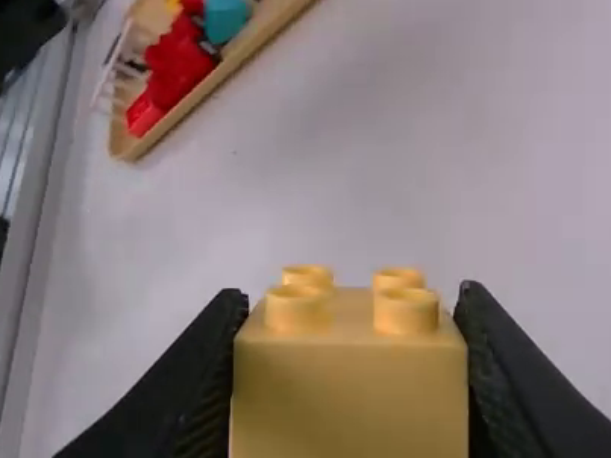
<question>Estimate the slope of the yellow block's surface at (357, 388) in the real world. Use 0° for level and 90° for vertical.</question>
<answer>52°.</answer>
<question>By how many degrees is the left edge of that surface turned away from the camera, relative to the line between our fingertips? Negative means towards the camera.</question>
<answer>1</answer>
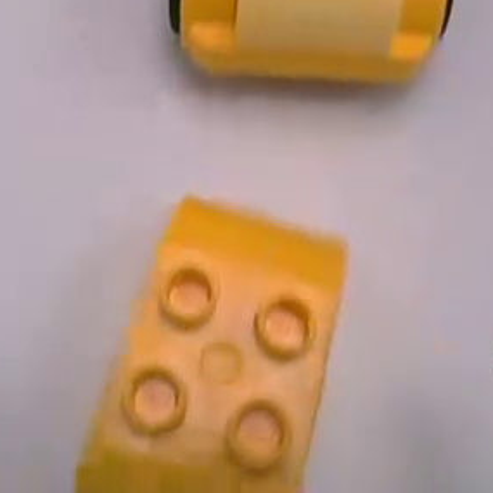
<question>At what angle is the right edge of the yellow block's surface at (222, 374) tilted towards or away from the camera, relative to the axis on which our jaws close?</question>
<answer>1° away.</answer>
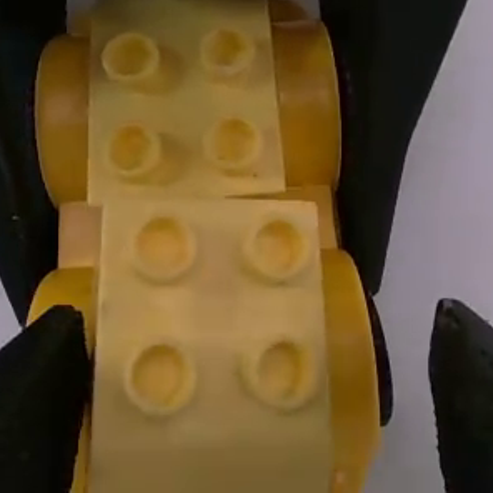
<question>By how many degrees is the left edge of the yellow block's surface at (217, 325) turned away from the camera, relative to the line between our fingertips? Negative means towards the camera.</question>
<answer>-7</answer>
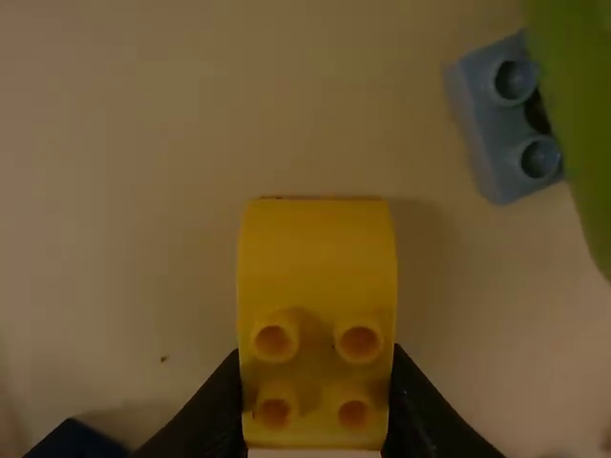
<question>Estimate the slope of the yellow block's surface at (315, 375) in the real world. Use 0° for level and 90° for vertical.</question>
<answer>4°.</answer>
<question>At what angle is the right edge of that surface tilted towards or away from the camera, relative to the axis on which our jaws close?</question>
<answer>0°.</answer>
